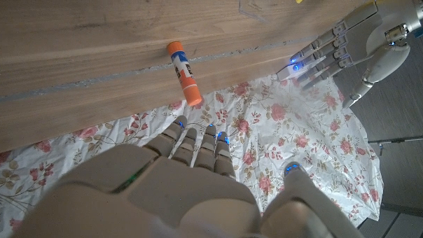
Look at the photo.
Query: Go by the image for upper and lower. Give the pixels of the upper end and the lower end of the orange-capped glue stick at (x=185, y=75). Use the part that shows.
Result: (x=173, y=41) and (x=195, y=104)
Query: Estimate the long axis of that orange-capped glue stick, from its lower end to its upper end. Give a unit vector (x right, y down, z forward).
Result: (-0.36, -0.93, 0.08)
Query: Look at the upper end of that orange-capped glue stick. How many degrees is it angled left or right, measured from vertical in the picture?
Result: Left by 20°
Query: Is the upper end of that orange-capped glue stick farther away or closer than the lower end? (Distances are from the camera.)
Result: Farther away
